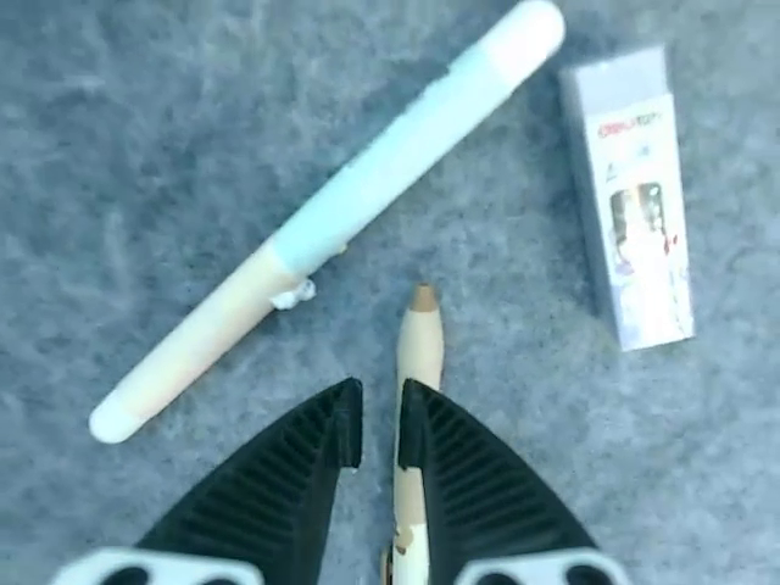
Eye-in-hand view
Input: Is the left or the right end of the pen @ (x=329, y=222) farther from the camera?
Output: The left end.
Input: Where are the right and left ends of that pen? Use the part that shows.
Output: (x=557, y=7) and (x=97, y=439)
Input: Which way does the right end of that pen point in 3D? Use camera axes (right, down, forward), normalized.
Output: [0.73, -0.62, -0.29]
